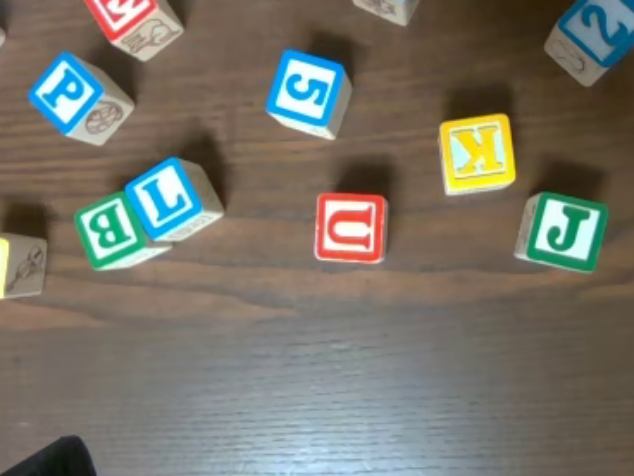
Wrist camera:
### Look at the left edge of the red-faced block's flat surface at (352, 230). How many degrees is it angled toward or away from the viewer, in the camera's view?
9° away.

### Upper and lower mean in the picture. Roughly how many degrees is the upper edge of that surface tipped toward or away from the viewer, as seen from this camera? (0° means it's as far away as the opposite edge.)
1° away.

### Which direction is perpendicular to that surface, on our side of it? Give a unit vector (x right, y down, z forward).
[-0.21, -0.01, -0.98]

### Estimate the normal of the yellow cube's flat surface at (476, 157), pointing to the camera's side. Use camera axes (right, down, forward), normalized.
[-0.21, 0.00, -0.98]

